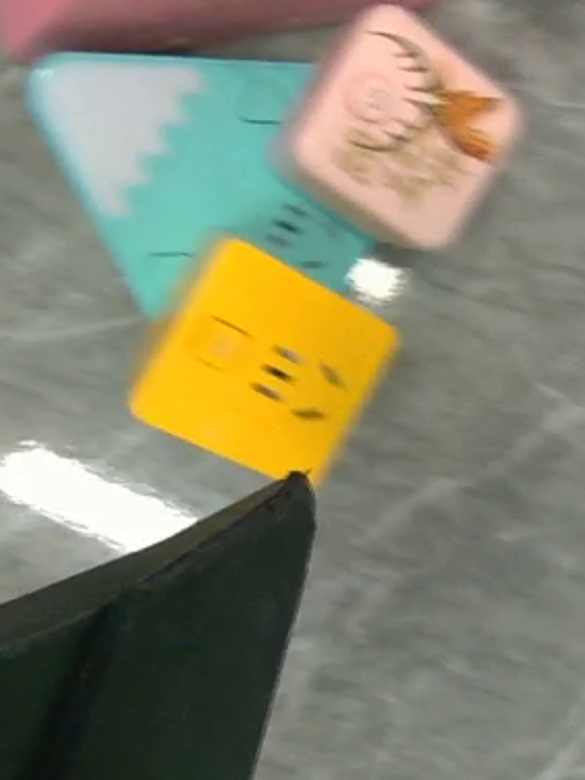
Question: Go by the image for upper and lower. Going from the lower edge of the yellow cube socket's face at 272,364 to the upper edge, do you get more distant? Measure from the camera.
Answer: No

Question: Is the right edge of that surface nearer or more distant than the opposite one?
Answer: More distant

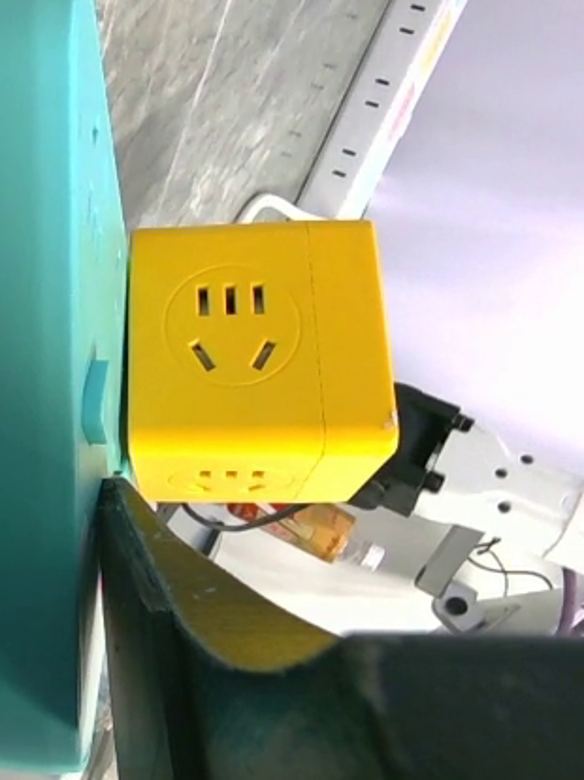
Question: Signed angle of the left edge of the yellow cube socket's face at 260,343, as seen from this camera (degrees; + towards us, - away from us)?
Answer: 7

